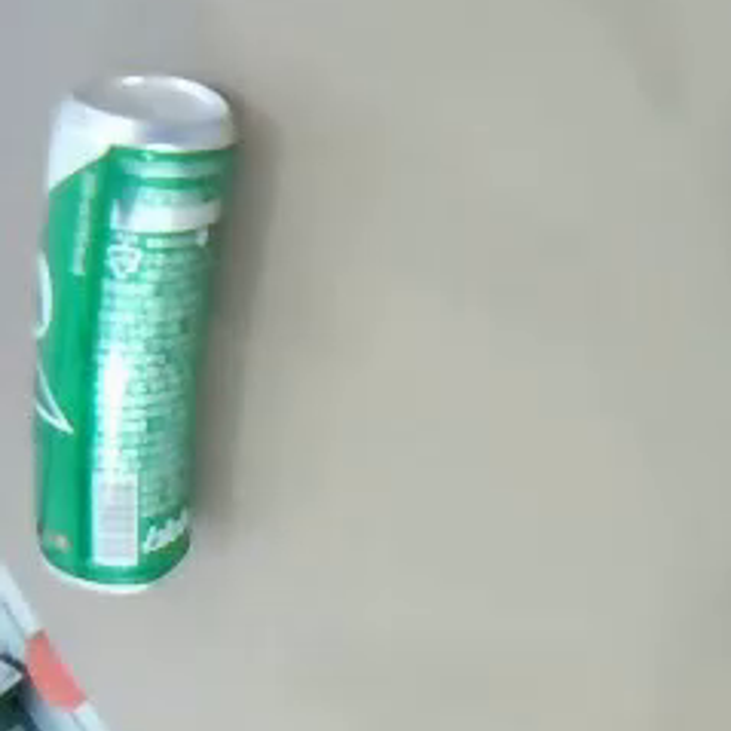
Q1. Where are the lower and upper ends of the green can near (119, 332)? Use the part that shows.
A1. (118, 592) and (149, 74)

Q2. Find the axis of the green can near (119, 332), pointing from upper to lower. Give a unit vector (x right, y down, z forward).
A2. [-0.12, 0.93, 0.33]

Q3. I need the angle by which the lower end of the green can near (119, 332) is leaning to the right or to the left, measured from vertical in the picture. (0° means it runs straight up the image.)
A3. To the left by 3°.

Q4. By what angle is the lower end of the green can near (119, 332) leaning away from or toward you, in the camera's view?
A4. Away from me by 20°.

